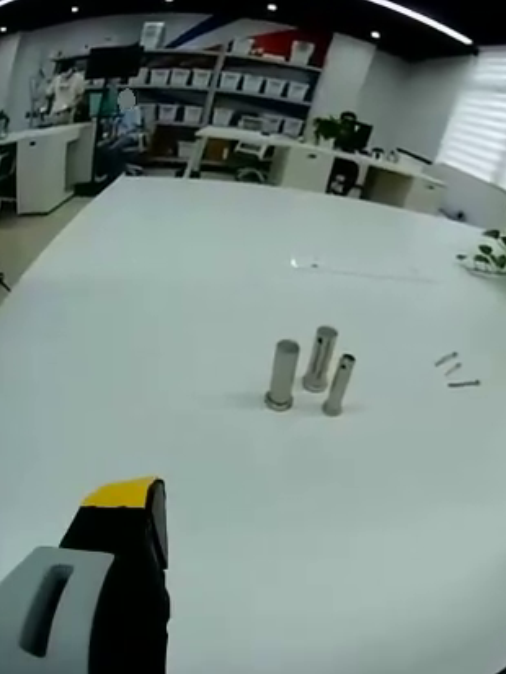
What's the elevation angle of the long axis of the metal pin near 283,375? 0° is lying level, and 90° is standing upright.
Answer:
87°
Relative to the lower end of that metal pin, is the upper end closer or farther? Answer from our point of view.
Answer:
closer
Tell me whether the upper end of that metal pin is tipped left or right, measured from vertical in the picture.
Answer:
right
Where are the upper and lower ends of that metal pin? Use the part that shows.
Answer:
289,339 and 277,410
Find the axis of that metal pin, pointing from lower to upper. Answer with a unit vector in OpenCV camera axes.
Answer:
[0.10, -0.82, -0.56]
